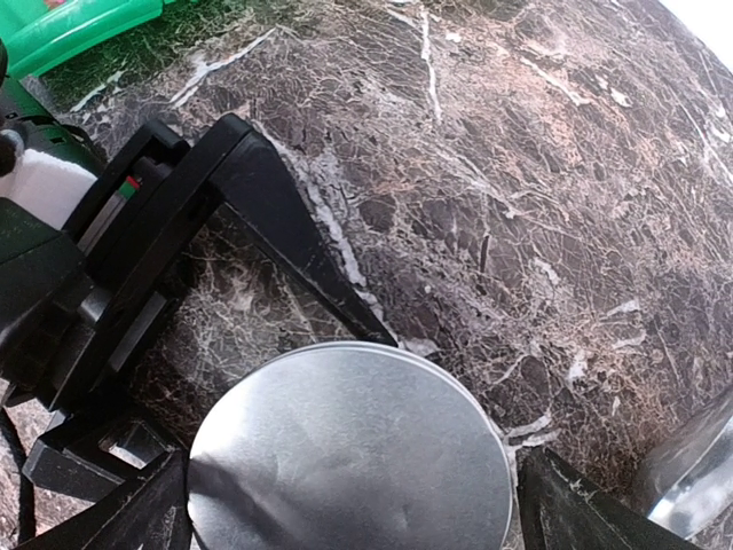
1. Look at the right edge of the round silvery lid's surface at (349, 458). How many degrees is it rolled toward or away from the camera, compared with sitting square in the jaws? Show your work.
Normal (right, down, forward): x=0.01, y=-0.21, z=-0.98
Line between the fingertips: x=1.00, y=-0.01, z=0.02
Result: Toward by 1 degree
